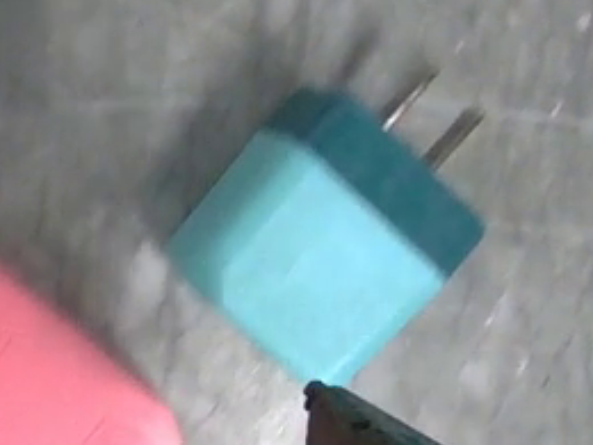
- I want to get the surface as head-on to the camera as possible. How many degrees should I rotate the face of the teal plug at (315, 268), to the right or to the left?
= Turn it 20 degrees to the left
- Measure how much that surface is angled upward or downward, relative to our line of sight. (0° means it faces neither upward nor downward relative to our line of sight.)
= 13 degrees downward
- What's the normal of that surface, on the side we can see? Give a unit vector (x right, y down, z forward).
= x=0.32, y=0.17, z=-0.93
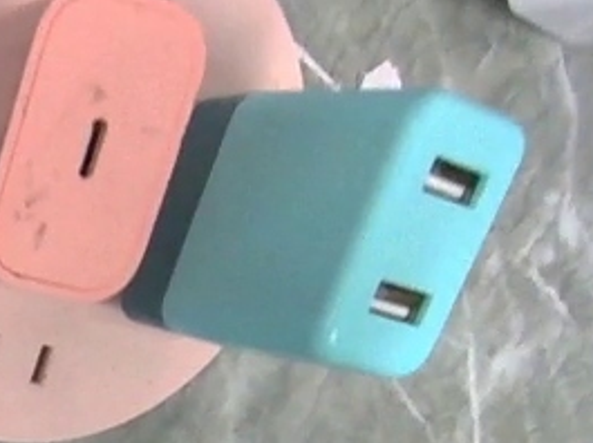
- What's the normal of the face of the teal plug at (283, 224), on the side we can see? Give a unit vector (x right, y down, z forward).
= x=-0.56, y=-0.24, z=-0.79
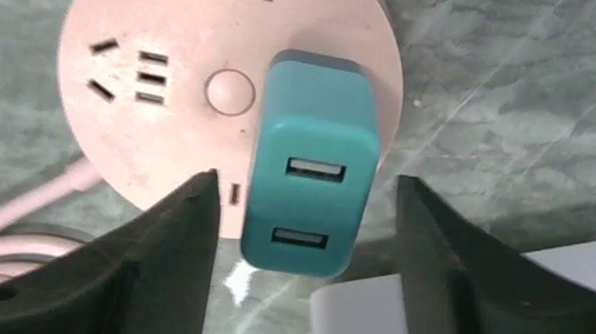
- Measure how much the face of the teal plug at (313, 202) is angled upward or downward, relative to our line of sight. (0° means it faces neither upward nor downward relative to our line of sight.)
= 33 degrees downward
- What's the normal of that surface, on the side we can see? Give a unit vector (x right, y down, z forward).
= x=-0.02, y=0.49, z=-0.87
